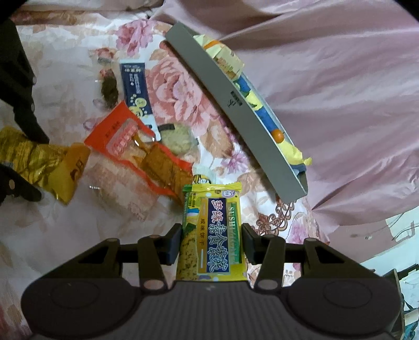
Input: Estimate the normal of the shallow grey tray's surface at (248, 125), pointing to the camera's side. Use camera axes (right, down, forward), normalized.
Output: (-0.57, 0.34, -0.75)
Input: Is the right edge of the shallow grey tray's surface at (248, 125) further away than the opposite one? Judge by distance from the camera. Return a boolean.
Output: false
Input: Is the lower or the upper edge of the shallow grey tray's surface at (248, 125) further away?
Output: lower
